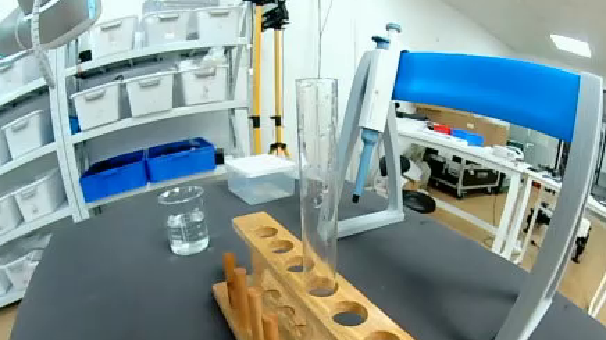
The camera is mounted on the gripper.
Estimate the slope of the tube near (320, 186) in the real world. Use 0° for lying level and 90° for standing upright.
87°
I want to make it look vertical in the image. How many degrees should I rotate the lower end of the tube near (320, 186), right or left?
Turn it left by 2°
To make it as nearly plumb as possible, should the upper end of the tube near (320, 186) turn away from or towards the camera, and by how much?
Turn it away from the camera by 2°
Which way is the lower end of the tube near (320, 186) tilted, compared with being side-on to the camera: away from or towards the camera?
Away from the camera
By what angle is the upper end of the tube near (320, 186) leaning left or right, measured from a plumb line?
Left by 3°
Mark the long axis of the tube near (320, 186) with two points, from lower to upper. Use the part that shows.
(323, 296) and (316, 78)
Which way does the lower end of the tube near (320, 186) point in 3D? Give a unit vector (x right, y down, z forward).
[0.06, 0.96, 0.27]
